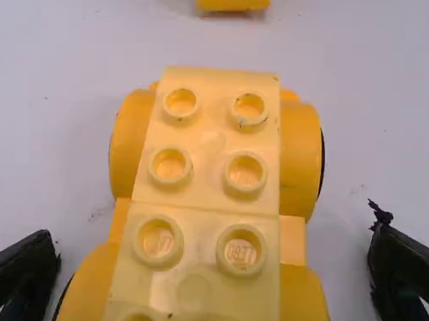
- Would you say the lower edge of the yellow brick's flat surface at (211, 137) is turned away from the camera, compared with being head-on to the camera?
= Nope.
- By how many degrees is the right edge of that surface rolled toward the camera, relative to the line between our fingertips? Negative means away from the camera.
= 1
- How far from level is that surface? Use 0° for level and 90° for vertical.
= 2°.
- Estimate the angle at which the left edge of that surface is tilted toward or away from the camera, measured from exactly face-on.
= 1° away from the camera.
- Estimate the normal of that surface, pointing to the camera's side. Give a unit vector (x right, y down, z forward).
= (-0.01, -0.38, -0.93)
